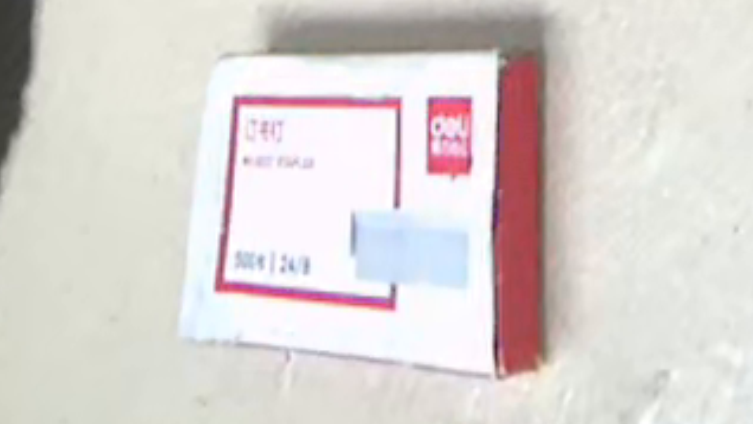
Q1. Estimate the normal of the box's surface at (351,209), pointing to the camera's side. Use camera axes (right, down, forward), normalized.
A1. (-0.72, 0.03, -0.69)

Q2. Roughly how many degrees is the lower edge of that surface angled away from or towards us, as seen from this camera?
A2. 2 degrees away.

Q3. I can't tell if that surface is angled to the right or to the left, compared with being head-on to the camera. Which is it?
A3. Left.

